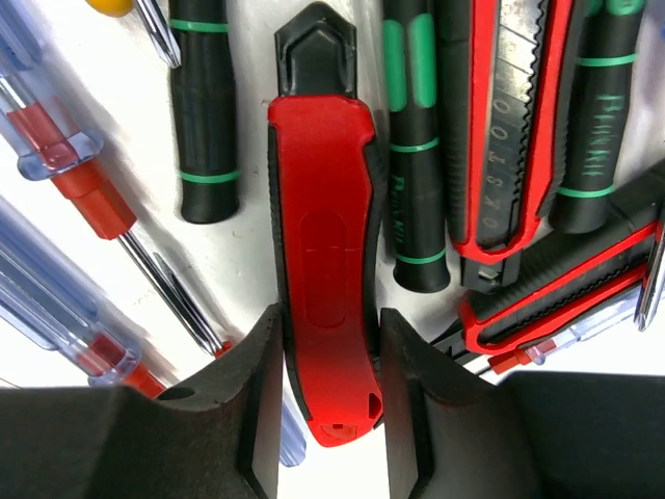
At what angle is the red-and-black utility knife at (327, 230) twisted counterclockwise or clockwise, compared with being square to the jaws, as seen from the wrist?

counterclockwise by 2°

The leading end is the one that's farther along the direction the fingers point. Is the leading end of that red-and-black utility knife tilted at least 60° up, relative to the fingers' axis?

yes

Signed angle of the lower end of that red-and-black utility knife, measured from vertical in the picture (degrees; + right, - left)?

3

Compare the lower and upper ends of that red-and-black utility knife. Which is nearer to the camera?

upper

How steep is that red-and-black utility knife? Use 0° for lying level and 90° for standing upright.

6°

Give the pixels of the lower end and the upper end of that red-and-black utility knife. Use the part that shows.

(339, 445) and (315, 2)

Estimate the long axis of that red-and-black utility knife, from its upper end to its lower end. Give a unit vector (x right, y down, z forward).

(0.04, 0.88, 0.48)

